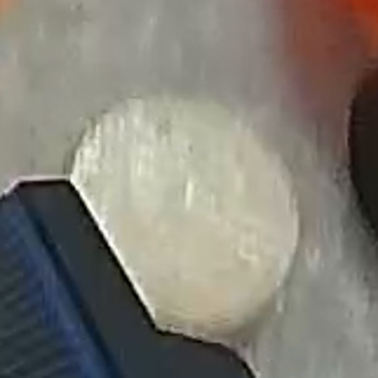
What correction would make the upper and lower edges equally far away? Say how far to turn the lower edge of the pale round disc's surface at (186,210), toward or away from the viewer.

turn it 25° away from the viewer

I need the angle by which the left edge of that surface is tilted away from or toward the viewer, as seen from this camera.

21° toward the viewer

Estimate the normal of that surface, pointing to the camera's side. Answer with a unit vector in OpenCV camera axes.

[0.34, -0.40, -0.85]

